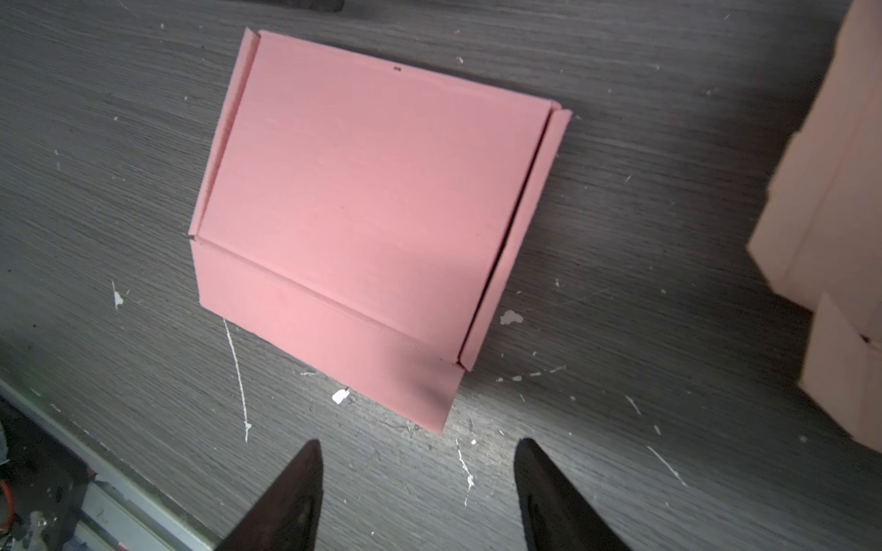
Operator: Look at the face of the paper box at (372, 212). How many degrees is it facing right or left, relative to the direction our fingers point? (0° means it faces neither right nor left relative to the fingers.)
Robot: 16° left
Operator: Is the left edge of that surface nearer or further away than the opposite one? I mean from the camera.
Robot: Further away
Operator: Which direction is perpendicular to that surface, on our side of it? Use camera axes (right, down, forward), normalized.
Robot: [-0.17, -0.06, -0.98]
